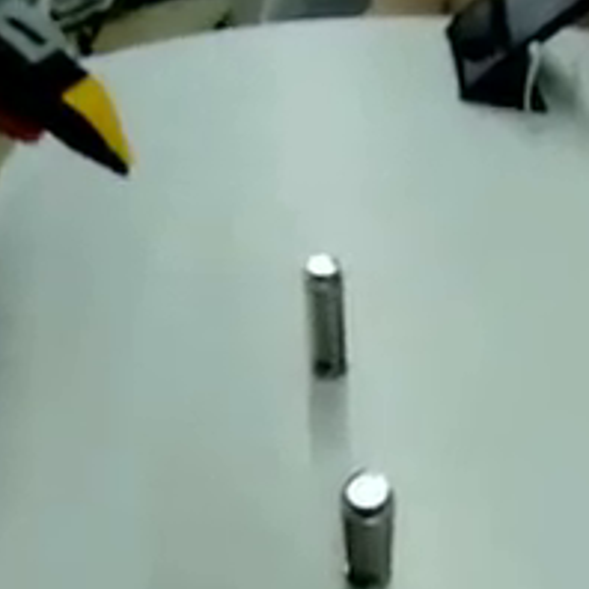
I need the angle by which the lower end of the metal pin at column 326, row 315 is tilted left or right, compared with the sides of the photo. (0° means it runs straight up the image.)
Right by 4 degrees

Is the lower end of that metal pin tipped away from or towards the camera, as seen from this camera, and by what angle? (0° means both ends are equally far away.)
Away by 42 degrees

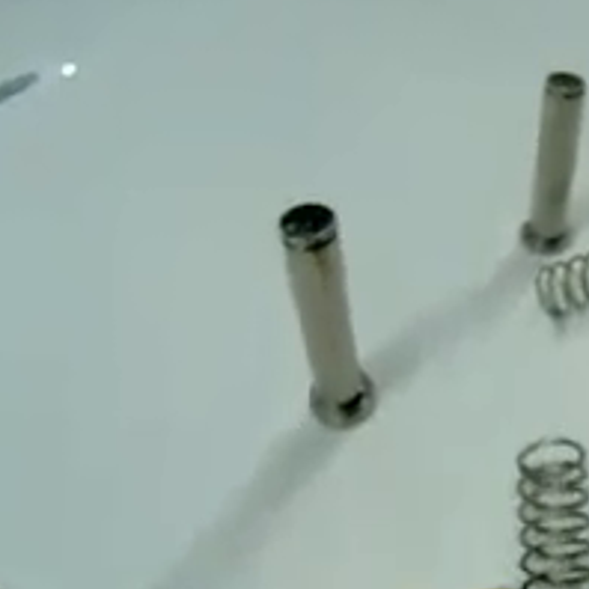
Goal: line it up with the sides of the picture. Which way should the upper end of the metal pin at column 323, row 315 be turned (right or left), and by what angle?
Turn it right by 12 degrees

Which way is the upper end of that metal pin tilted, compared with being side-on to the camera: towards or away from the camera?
Towards

